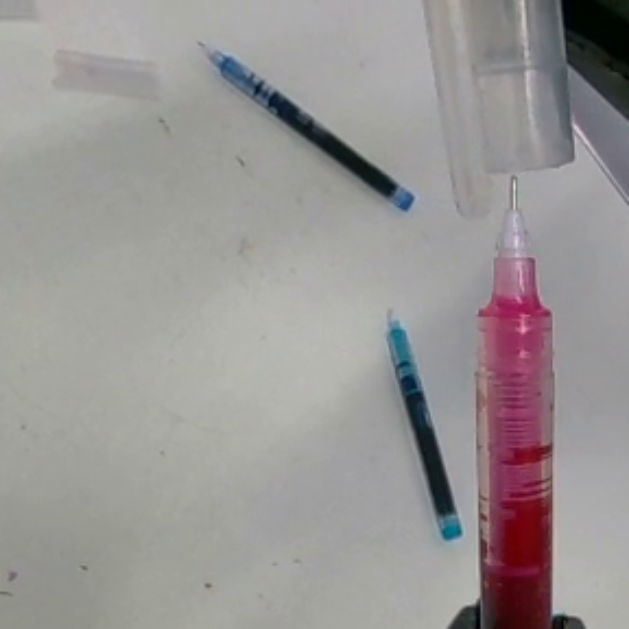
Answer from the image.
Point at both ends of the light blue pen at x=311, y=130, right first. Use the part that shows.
x=411, y=206 and x=199, y=45

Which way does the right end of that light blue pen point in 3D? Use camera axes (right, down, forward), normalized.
[0.84, 0.53, 0.15]

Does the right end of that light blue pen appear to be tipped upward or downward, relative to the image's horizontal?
Down

